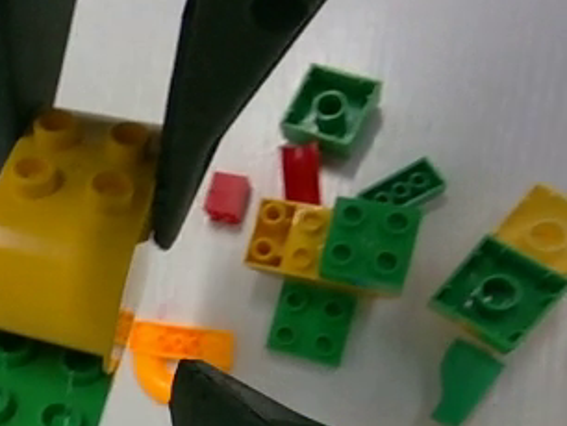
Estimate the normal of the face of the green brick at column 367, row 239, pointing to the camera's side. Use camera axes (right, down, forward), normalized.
[-0.07, -0.24, -0.97]

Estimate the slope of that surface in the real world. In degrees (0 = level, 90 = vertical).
3°

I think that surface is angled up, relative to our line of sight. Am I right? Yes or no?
yes

